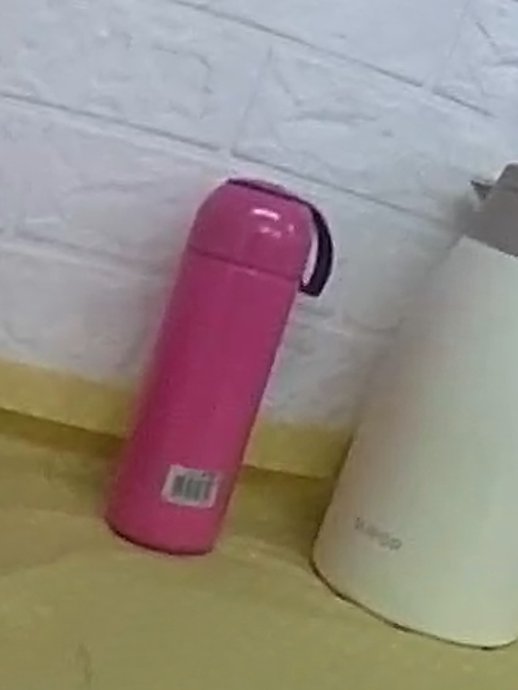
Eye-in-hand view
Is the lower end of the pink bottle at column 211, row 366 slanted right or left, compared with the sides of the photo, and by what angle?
Left by 19°
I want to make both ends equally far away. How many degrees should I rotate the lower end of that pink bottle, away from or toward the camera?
Turn it toward the camera by 7°
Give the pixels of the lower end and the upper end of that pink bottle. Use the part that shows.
column 151, row 550 and column 276, row 186
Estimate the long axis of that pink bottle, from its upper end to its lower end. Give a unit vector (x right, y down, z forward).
x=-0.32, y=0.94, z=0.08
